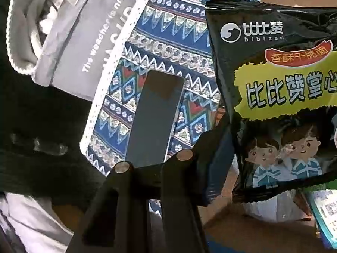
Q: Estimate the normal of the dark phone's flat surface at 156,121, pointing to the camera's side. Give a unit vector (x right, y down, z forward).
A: (-0.48, -0.11, -0.87)
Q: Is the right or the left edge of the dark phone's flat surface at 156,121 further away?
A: The left edge.
